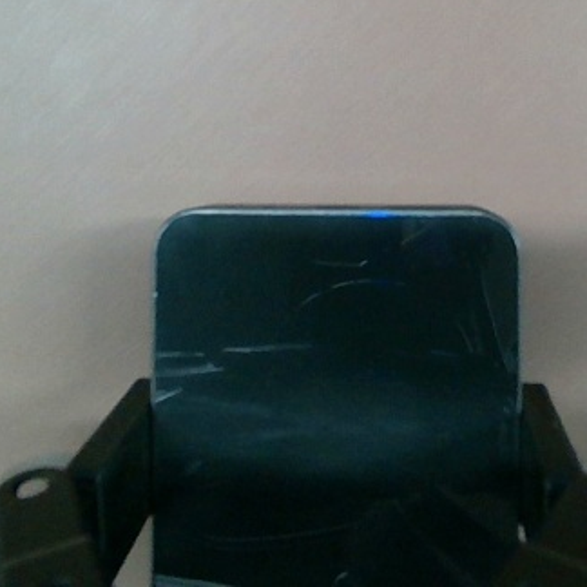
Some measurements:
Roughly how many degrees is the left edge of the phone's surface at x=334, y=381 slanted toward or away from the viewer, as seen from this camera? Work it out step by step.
Normal (right, down, forward): (-0.15, 0.12, -0.98)
Result: 6 degrees away from the viewer.

